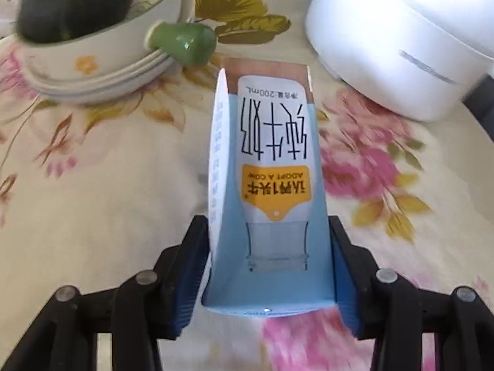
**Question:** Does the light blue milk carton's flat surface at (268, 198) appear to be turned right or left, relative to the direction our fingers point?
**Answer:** Right.

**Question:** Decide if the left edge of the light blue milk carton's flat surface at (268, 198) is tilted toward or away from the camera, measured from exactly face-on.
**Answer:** Toward the camera.

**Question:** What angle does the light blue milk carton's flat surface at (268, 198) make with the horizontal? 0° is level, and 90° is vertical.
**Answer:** 5°.

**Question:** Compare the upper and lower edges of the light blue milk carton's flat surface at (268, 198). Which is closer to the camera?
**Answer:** The lower edge.

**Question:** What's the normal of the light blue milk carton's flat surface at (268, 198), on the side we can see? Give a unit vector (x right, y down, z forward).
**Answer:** (0.08, -0.39, -0.92)

